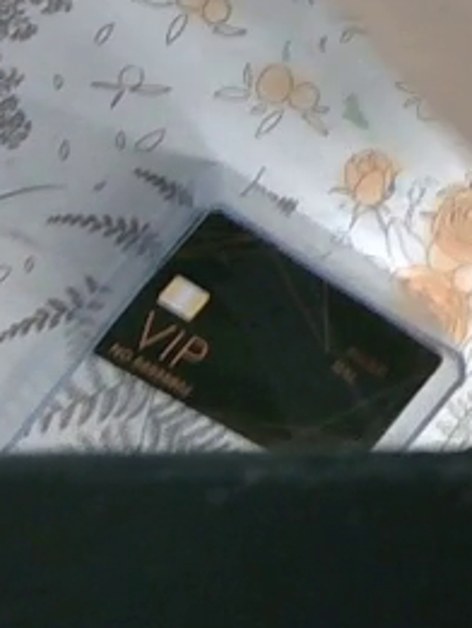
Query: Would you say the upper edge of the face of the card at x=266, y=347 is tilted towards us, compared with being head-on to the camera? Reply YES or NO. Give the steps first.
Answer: Normal (right, down, forward): x=0.01, y=0.34, z=-0.94
Result: YES
